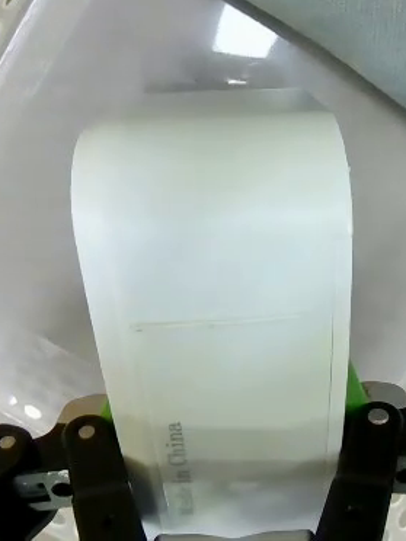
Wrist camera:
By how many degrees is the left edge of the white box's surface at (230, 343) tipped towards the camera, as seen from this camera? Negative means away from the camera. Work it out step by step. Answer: Normal (right, down, forward): [0.01, 0.40, -0.92]
Result: 4
